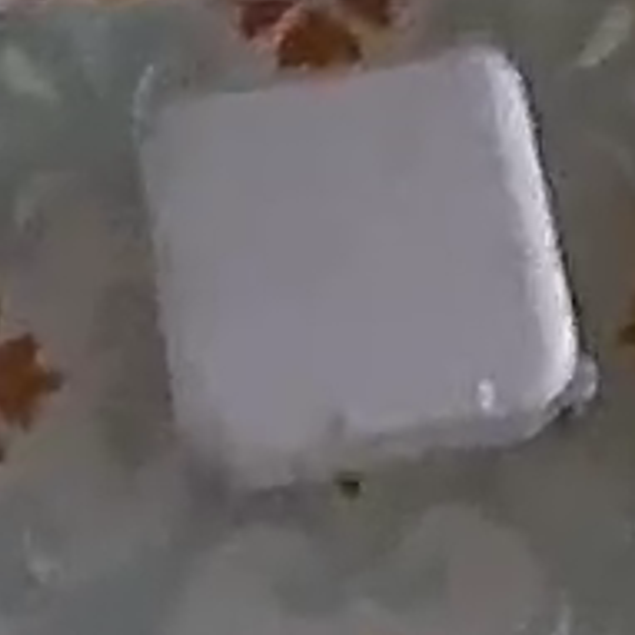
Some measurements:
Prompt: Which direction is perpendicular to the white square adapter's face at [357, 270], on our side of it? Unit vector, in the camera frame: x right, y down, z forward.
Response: x=-0.06, y=-0.21, z=-0.98

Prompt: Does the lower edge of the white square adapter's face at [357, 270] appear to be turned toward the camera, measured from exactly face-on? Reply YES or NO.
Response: YES

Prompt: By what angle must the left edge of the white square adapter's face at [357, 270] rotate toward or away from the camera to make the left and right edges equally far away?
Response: Turn it toward the camera by 2 degrees.

